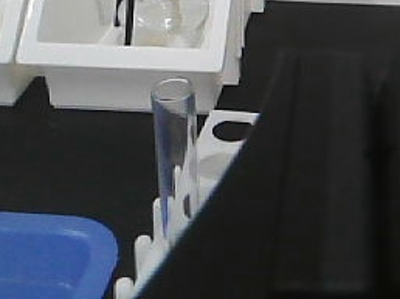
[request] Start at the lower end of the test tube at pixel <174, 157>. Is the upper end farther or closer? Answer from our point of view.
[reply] Closer.
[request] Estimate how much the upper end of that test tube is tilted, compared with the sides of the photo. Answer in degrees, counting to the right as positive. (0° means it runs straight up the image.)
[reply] -2
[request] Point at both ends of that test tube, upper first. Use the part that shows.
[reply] <171, 78> and <178, 242>
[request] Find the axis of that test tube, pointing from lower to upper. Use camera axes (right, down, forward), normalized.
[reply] x=-0.04, y=-0.66, z=-0.75
